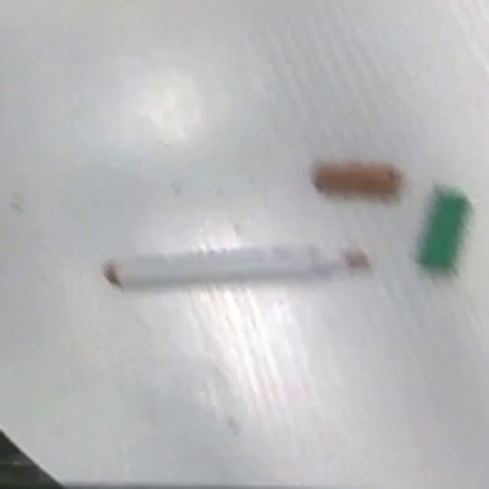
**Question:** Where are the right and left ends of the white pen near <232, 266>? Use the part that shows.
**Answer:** <368, 257> and <105, 275>

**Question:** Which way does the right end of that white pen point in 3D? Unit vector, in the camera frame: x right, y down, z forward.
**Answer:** x=0.95, y=-0.09, z=-0.30

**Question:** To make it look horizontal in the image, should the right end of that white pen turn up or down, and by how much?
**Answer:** turn it 4° down

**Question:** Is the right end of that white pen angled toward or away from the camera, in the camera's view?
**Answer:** toward

